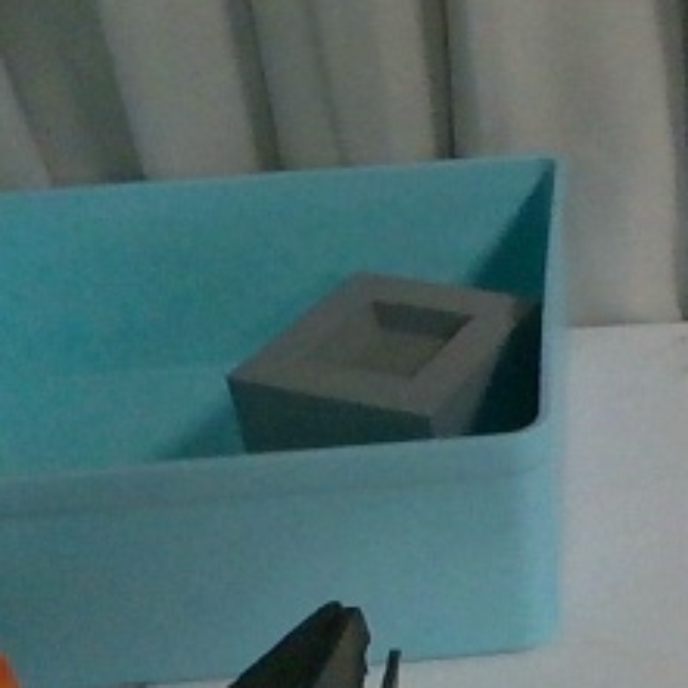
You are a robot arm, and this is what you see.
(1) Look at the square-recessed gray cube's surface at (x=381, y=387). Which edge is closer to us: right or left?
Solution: right
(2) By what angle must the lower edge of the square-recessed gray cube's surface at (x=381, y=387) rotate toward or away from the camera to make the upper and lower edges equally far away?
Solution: turn it 59 deg away from the camera
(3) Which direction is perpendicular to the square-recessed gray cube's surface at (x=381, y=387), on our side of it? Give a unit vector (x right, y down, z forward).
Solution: x=-0.17, y=-0.86, z=-0.48
